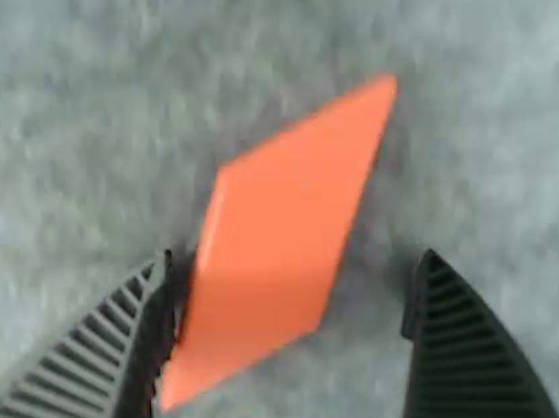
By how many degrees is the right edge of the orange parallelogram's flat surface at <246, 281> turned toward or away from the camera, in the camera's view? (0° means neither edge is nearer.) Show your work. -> Normal (right, down, forward): x=0.11, y=0.31, z=-0.95
Result: 4° away
